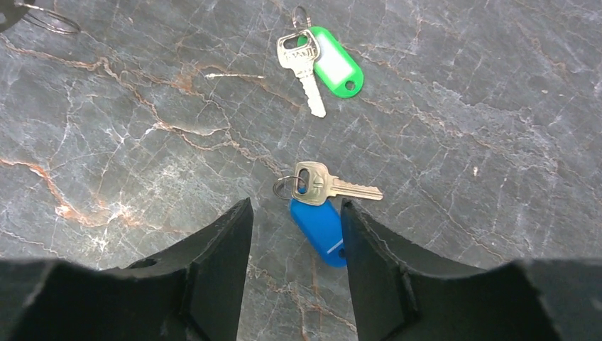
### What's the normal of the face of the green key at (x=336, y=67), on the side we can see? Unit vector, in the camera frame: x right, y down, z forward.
x=0.03, y=-0.04, z=-1.00

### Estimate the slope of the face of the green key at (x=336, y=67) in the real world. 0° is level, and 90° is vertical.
6°

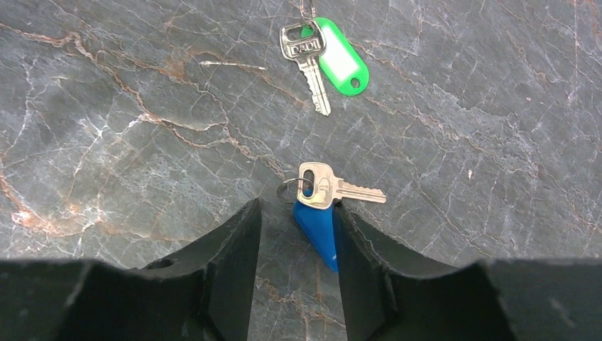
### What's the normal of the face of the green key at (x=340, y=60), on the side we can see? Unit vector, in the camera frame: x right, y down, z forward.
x=0.19, y=-0.04, z=-0.98

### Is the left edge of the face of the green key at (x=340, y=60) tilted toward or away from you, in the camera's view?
Toward me

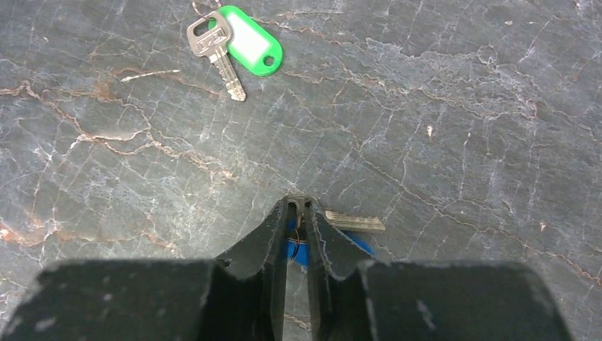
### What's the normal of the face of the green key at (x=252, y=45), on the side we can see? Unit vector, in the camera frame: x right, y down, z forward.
x=-0.10, y=-0.04, z=-0.99

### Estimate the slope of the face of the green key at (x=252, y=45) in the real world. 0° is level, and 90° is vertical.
6°

